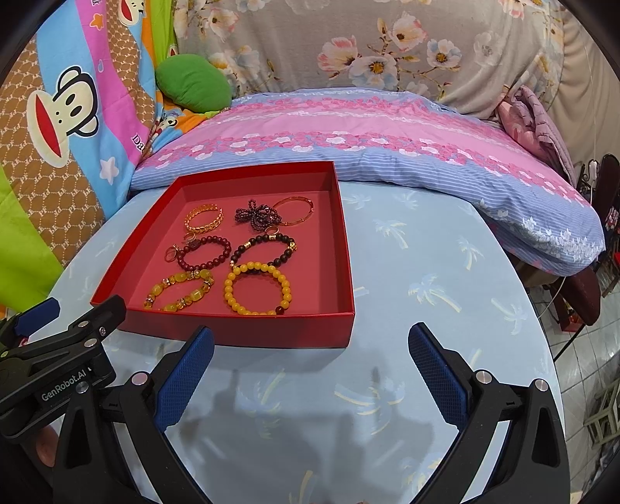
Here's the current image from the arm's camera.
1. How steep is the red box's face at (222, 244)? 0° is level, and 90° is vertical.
1°
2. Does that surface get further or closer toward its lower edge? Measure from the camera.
Closer
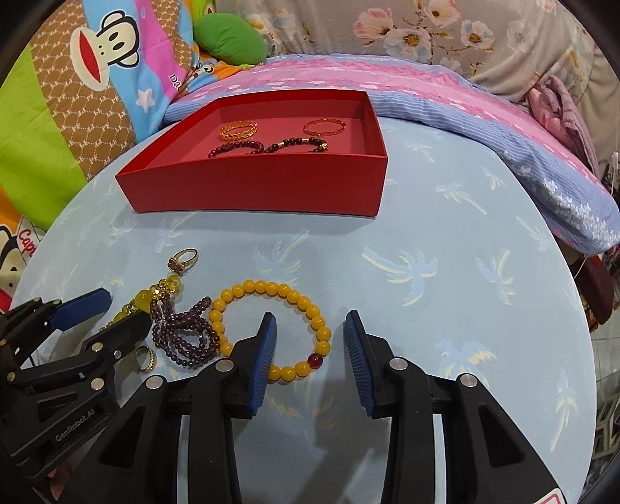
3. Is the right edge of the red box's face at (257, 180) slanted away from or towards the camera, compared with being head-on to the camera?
Towards the camera
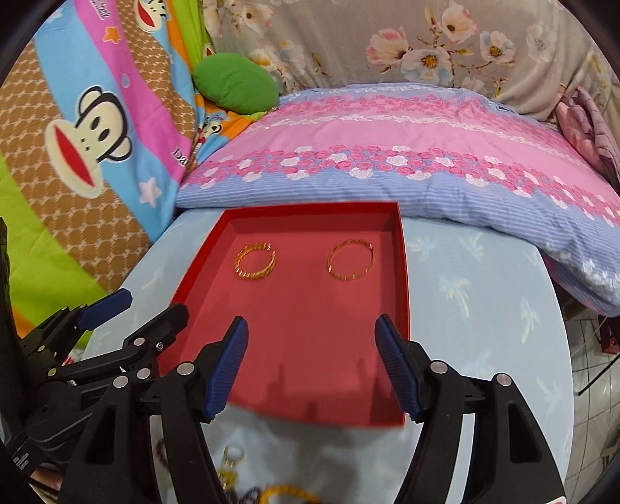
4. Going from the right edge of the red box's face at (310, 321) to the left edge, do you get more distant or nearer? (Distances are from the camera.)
More distant
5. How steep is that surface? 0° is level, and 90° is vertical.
0°
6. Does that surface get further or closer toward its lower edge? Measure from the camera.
Closer
